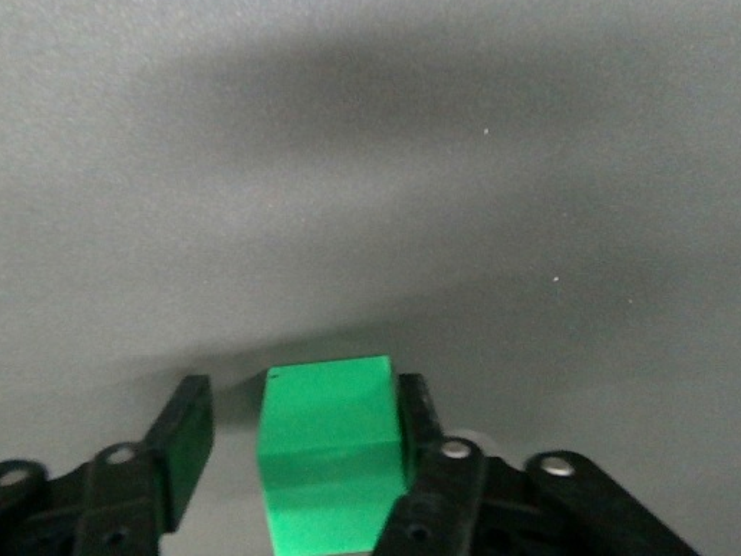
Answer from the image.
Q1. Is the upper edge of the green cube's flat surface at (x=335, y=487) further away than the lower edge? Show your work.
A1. Normal (right, down, forward): (0.09, 0.32, -0.94)
Result: no

